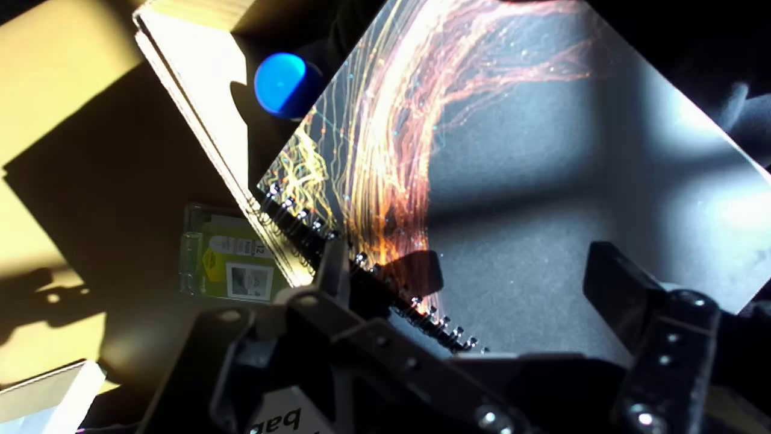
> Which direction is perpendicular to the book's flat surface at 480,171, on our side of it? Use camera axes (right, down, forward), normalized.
(-0.03, 0.18, -0.98)
